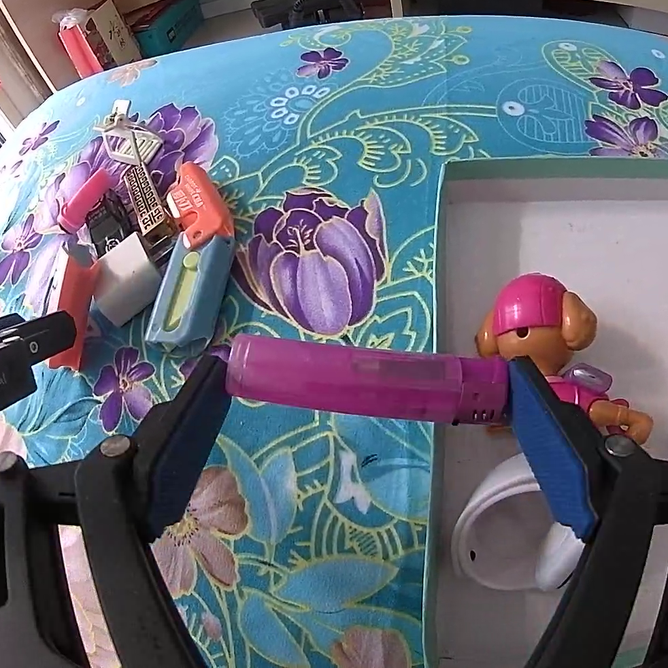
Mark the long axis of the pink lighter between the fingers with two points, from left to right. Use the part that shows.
(228, 360) and (508, 394)
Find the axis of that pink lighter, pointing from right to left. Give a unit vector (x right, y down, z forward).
x=-0.99, y=-0.13, z=0.09
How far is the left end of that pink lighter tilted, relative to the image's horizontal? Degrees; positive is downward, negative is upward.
-7
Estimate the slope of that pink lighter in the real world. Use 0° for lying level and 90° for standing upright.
11°.
